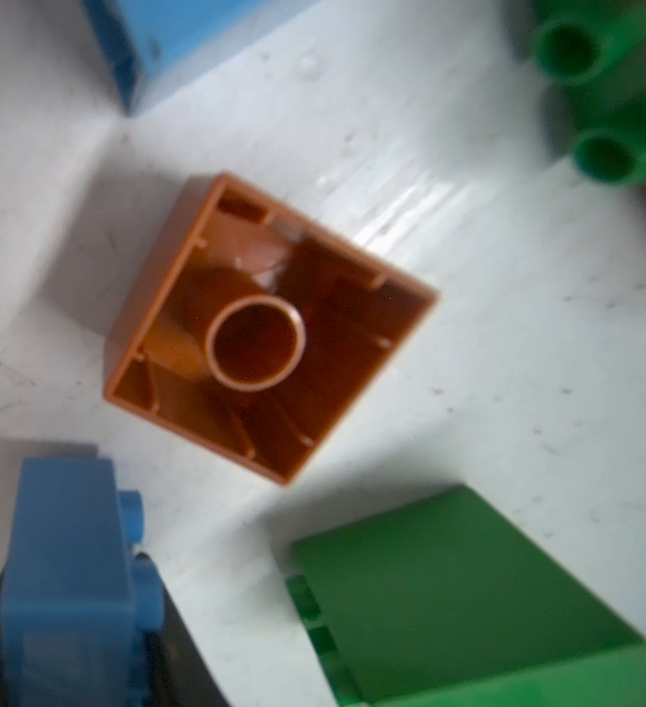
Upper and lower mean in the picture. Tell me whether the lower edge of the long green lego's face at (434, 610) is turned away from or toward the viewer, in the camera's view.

toward

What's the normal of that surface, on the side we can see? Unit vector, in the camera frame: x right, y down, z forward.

(-0.24, -0.80, -0.55)

